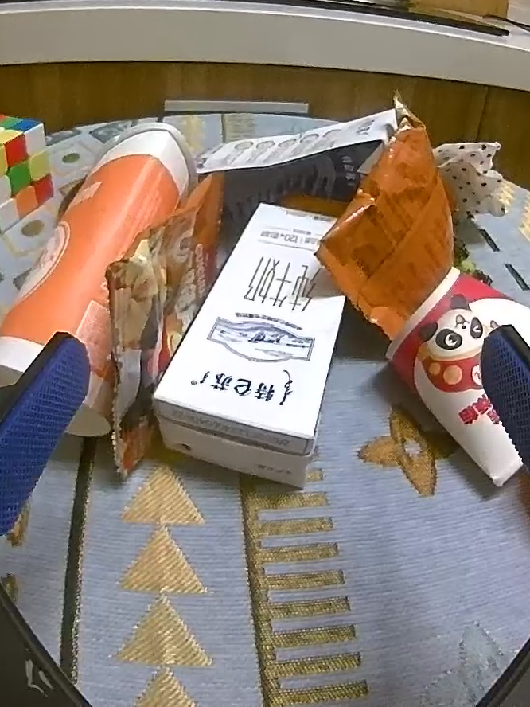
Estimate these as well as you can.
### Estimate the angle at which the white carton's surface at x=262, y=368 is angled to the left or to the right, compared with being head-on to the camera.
4 degrees right

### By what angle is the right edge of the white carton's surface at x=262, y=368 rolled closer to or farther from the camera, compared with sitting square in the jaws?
4 degrees farther

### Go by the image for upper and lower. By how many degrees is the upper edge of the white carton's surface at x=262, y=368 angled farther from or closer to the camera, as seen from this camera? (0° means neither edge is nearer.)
43 degrees farther

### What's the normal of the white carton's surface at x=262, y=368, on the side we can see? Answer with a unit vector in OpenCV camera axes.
[0.05, -0.70, -0.71]

